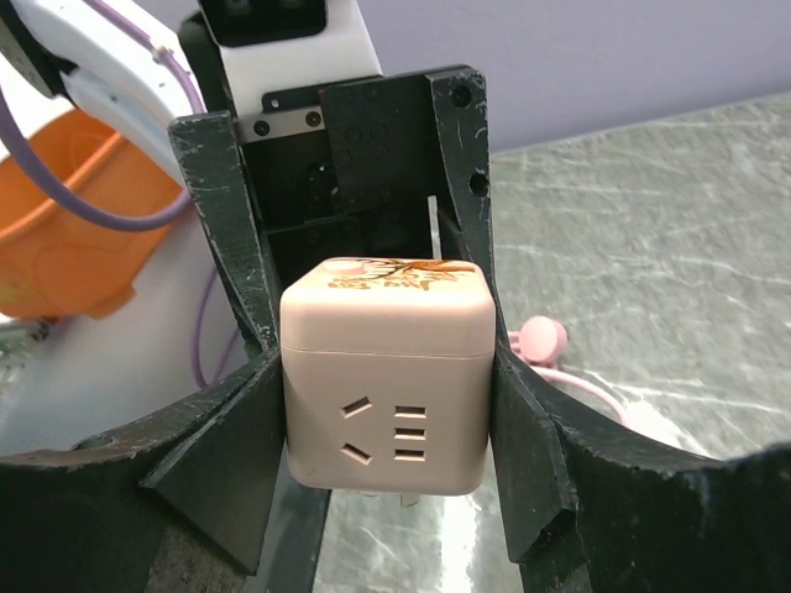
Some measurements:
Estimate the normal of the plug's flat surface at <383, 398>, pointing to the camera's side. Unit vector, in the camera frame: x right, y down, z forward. [-0.10, 0.24, -0.96]
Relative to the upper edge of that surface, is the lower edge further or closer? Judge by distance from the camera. further
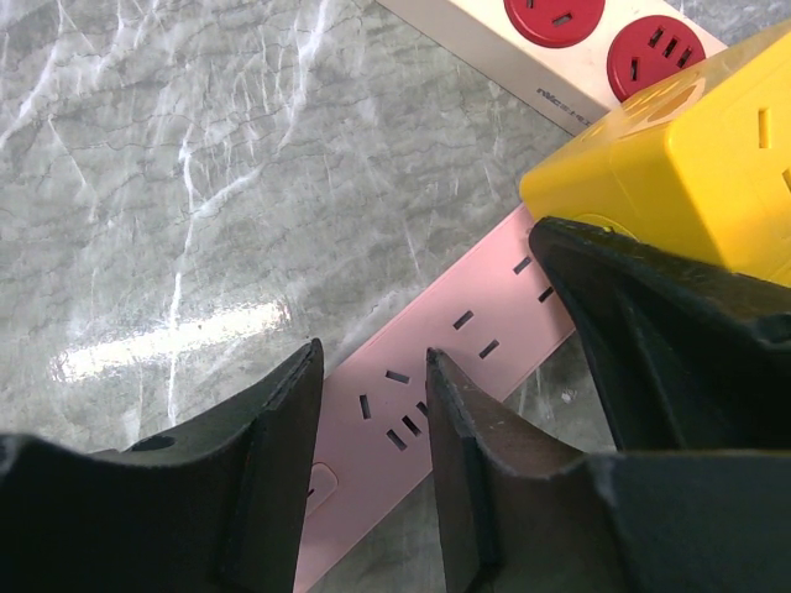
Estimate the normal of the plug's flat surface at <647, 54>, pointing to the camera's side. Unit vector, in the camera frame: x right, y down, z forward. [0.05, -0.02, -1.00]
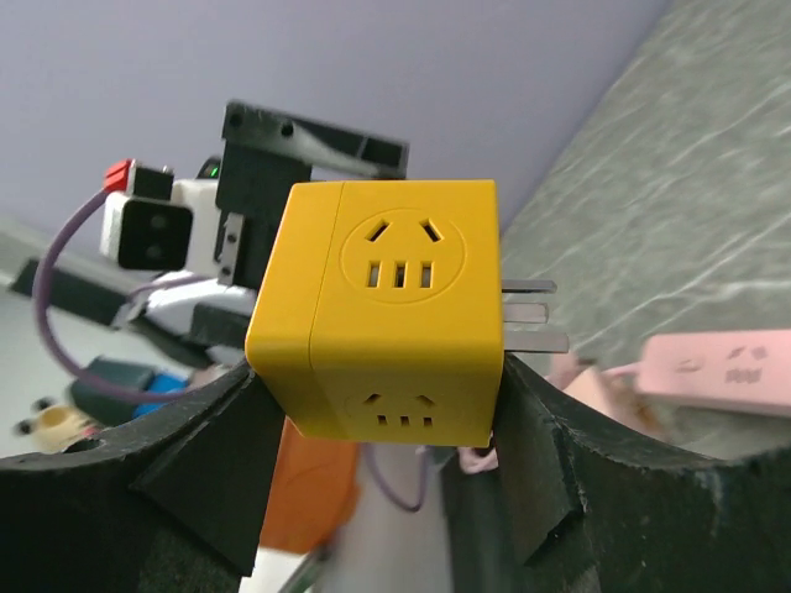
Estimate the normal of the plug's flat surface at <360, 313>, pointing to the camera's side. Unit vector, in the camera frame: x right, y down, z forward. [-0.07, -0.56, -0.82]
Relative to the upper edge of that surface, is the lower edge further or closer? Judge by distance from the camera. closer
